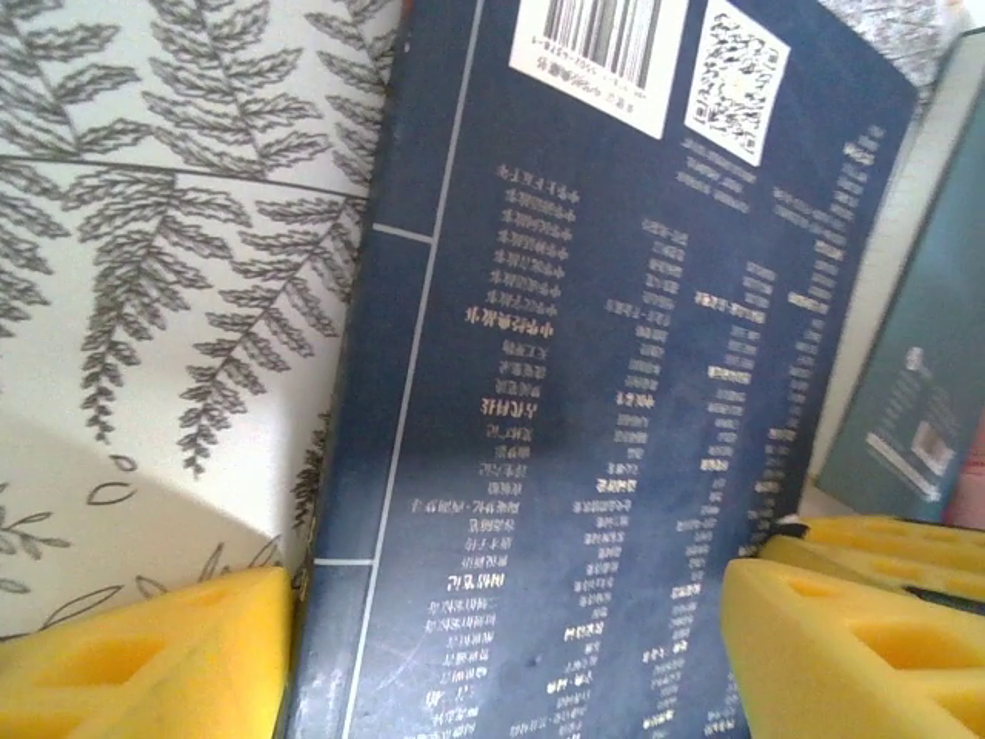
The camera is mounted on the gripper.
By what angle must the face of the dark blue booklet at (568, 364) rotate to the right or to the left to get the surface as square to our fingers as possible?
turn it left by 33°

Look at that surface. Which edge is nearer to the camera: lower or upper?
upper

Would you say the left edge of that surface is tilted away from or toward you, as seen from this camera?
toward

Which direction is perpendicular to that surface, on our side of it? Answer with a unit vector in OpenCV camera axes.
(0.52, 0.14, -0.84)

